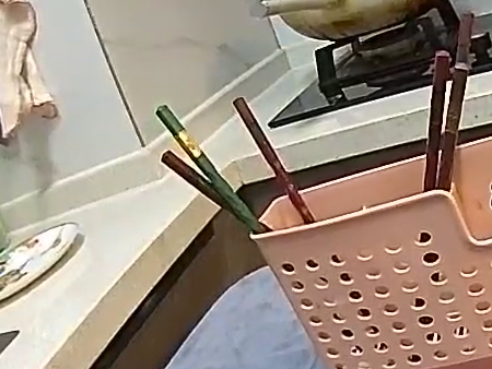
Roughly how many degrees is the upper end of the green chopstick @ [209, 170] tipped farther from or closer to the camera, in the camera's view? closer to the camera by 6°
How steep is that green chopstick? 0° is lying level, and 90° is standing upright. 75°
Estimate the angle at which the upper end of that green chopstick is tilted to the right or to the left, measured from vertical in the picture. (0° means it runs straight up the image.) to the left by 39°
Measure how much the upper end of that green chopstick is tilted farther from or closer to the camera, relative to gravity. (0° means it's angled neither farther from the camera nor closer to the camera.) farther from the camera by 6°
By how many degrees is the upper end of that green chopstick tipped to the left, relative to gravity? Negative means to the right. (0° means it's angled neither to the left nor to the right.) 14
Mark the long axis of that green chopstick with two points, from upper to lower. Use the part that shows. [158, 106] and [261, 234]
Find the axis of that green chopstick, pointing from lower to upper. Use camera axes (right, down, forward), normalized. x=-0.63, y=-0.76, z=-0.15
